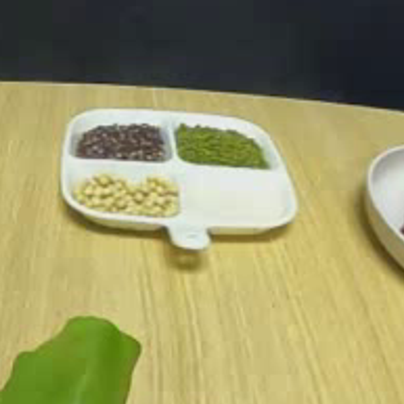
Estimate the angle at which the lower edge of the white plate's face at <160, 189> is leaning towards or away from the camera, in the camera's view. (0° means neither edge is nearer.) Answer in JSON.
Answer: {"direction": "towards", "degrees": 58}
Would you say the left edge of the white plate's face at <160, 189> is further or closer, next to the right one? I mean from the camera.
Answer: Closer
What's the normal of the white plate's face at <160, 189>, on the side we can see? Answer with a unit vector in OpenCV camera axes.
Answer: (0.12, -0.83, -0.54)
